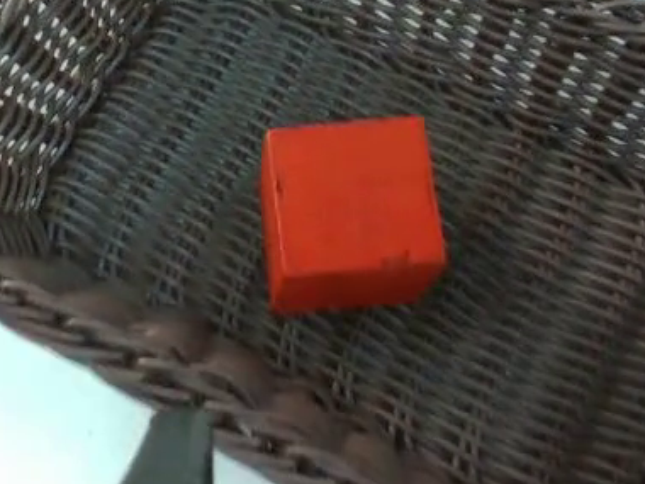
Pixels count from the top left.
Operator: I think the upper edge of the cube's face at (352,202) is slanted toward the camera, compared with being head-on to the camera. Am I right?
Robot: no
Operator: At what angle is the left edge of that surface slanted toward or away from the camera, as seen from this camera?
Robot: 8° toward the camera
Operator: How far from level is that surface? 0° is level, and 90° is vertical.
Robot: 4°
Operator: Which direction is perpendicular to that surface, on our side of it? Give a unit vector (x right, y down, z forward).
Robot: (0.10, -0.31, -0.95)
